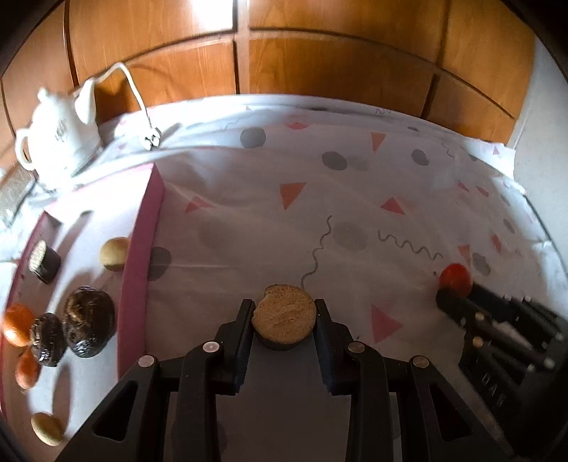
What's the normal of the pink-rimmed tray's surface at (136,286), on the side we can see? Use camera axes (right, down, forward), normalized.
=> x=0.97, y=-0.14, z=0.21
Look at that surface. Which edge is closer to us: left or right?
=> left
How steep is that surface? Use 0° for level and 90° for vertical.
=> 90°
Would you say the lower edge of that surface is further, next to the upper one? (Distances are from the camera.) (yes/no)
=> no
